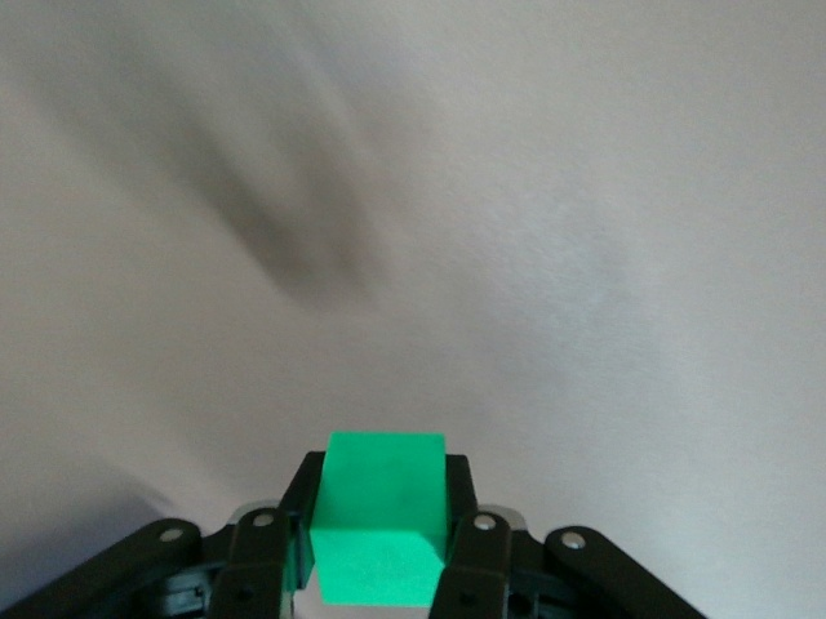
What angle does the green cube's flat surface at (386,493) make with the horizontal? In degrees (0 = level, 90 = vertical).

88°

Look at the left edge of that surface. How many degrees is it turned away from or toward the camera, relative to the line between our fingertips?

toward the camera by 3°

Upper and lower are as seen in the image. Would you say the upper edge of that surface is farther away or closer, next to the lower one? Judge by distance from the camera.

farther away

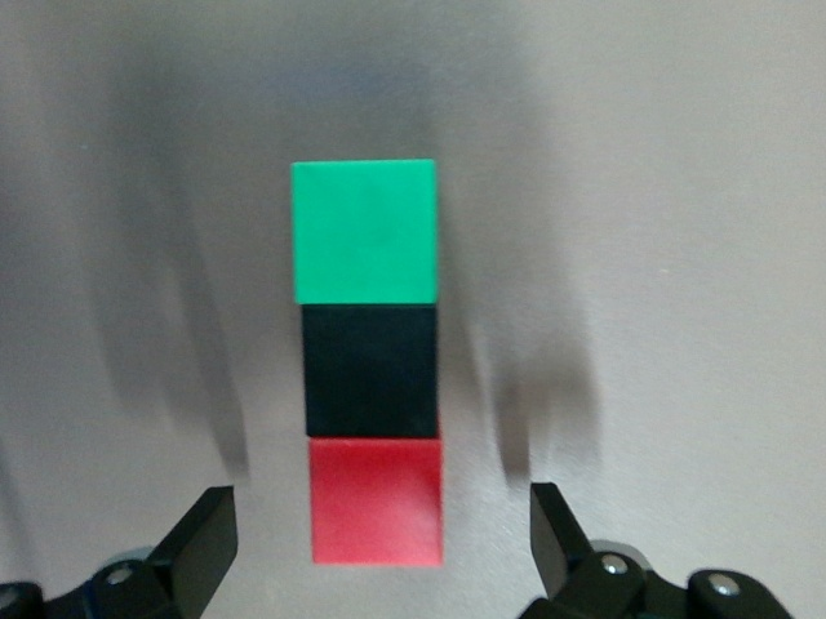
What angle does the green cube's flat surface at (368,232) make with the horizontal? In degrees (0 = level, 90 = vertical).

1°

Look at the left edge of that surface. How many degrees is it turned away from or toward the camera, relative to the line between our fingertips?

away from the camera by 5°

